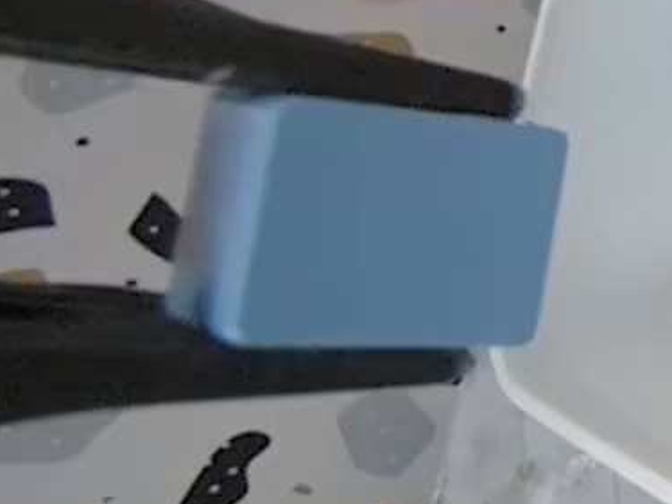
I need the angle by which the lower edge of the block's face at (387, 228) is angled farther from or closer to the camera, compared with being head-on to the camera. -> 12° farther
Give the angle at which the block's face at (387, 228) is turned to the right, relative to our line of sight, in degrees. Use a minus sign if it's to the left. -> 13
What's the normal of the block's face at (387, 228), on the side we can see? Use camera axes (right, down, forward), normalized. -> [0.20, 0.21, -0.96]
